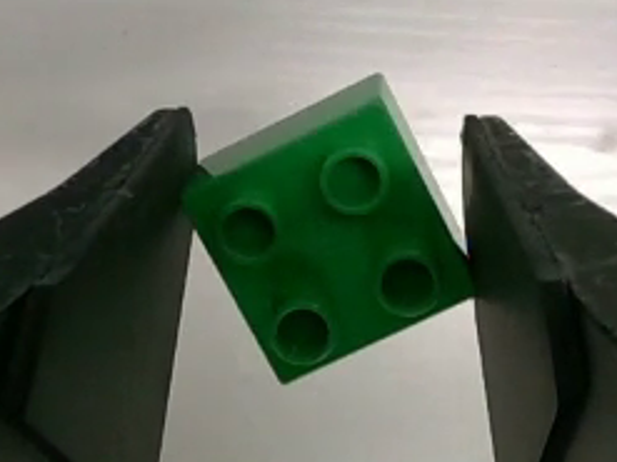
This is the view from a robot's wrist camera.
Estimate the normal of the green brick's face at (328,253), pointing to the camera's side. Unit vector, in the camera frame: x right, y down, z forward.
(-0.04, 0.29, -0.96)

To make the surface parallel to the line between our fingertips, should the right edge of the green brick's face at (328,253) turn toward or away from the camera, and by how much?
turn it 1 degree toward the camera

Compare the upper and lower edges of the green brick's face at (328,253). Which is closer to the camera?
the upper edge

